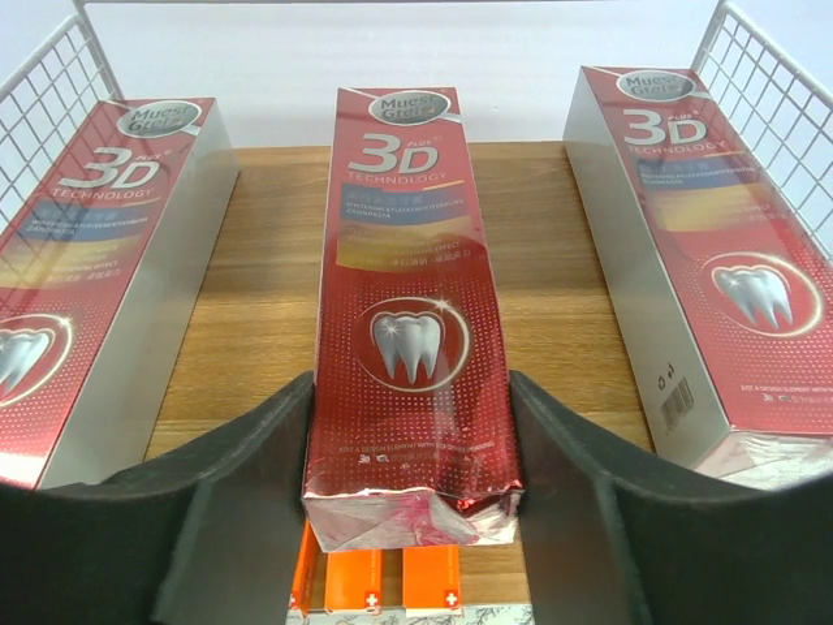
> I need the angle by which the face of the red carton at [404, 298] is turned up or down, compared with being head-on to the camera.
Up by 42°
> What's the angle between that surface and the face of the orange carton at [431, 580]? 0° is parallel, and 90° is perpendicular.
2°
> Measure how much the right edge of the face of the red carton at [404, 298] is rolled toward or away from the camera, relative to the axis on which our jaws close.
Away by 1°
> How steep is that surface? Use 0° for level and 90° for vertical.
2°
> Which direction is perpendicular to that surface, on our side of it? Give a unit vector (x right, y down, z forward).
x=0.01, y=-0.65, z=-0.76
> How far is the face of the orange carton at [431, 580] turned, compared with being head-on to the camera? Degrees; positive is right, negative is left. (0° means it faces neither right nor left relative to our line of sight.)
0
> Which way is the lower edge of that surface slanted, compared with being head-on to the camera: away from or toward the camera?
Toward
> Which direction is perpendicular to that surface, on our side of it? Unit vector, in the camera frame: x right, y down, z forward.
x=-0.02, y=-0.63, z=-0.78
